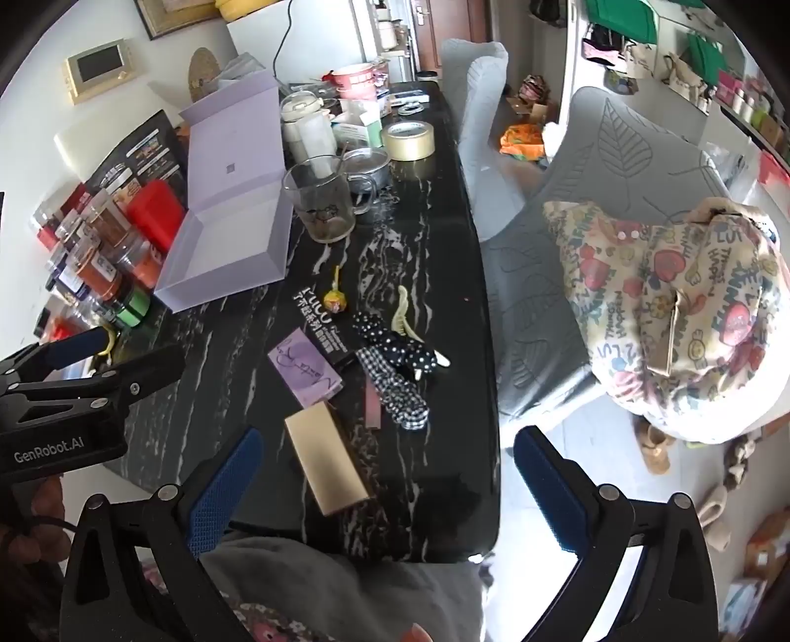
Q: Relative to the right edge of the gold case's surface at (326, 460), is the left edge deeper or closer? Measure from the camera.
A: deeper
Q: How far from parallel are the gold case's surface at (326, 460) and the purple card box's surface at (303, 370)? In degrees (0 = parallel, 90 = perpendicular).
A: 2°
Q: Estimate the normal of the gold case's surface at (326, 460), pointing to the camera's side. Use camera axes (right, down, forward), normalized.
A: (-0.12, -0.52, -0.84)
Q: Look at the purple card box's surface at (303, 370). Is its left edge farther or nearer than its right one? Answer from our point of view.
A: farther
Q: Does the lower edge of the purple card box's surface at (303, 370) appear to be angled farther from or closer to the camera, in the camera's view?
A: closer
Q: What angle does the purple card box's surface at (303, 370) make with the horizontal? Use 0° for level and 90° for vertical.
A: 1°
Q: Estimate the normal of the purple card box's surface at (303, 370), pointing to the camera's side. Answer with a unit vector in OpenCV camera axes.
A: (-0.14, -0.50, -0.86)
